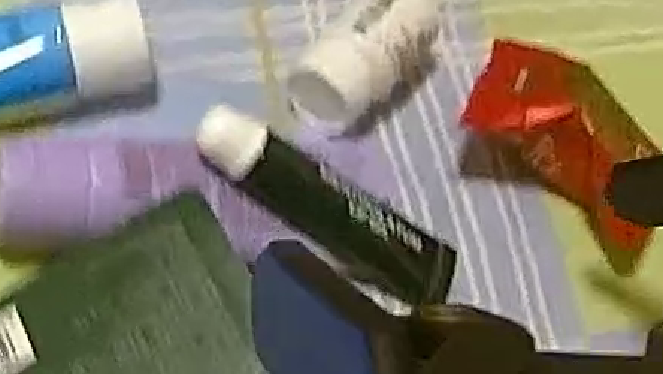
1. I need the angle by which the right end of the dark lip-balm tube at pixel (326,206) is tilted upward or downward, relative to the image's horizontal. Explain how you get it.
Ends: right (448,293); left (203,119)
Result: down by 35 degrees
